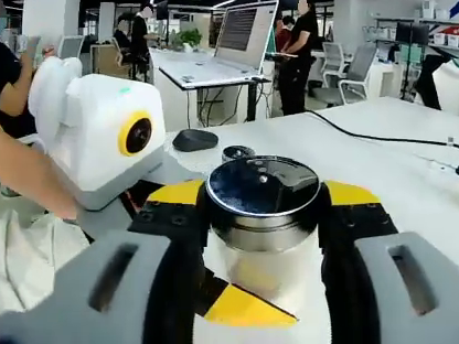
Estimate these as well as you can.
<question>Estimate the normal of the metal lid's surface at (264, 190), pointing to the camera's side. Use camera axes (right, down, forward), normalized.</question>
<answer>[-0.08, -0.76, -0.64]</answer>
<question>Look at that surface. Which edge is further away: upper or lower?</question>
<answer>upper</answer>
